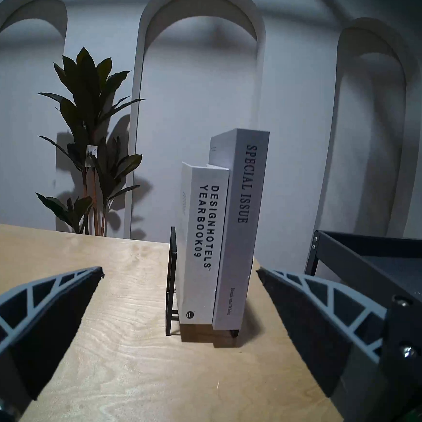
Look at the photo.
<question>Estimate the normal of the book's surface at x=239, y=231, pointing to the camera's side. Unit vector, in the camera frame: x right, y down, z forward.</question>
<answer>x=0.18, y=0.24, z=-0.96</answer>
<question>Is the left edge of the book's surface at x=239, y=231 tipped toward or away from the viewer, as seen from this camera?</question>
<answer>Toward the viewer</answer>
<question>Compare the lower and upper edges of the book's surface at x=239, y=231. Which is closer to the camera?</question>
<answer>The upper edge</answer>
